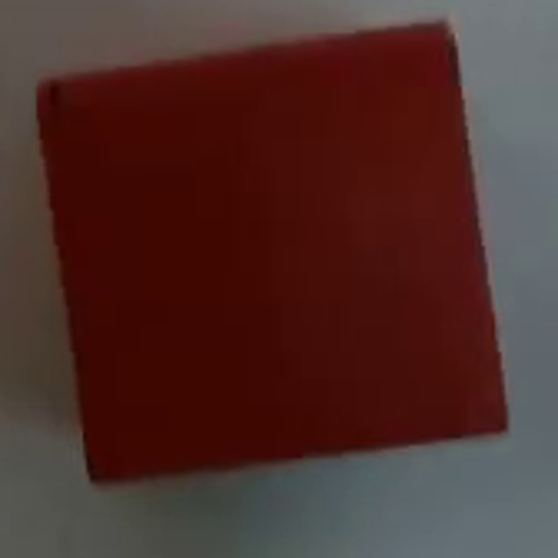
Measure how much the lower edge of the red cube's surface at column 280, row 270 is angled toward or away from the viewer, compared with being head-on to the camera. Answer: 1 degree away
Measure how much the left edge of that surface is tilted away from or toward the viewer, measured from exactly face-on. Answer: 6 degrees toward
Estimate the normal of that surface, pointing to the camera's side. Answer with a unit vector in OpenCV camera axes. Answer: (0.10, 0.02, -0.99)
